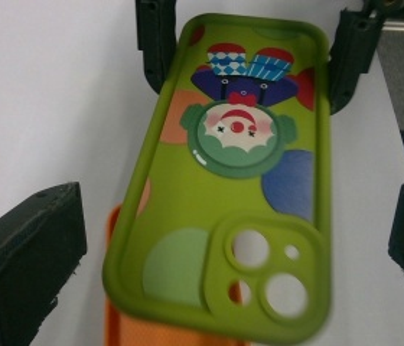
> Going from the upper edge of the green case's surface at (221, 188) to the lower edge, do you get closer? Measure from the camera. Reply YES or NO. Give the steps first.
Normal (right, down, forward): (-0.04, -0.48, -0.87)
Result: YES
